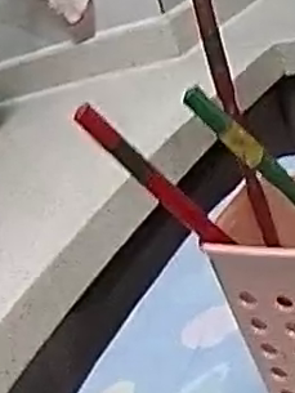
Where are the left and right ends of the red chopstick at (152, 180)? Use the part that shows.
(77, 108) and (228, 250)

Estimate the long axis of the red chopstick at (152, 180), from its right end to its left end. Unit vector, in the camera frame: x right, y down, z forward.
(-0.71, -0.61, -0.36)

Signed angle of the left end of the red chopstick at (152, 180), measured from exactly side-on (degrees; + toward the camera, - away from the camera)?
21

